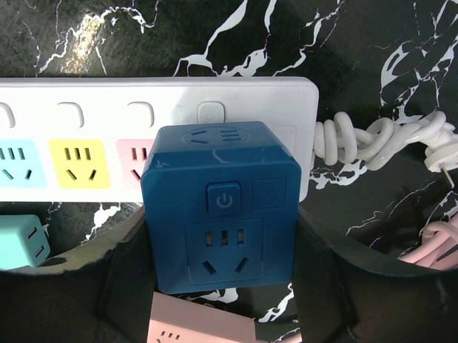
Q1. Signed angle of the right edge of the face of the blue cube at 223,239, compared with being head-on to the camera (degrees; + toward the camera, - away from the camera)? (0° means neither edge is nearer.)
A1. -5

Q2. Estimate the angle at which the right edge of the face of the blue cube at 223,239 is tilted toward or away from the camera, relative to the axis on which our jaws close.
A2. away by 5 degrees

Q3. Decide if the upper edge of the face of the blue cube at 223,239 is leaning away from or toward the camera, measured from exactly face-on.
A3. toward

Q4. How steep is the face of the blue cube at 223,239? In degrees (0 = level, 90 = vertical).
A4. 7 degrees

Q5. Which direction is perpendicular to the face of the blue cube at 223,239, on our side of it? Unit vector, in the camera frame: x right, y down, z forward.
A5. (0.10, 0.35, -0.93)

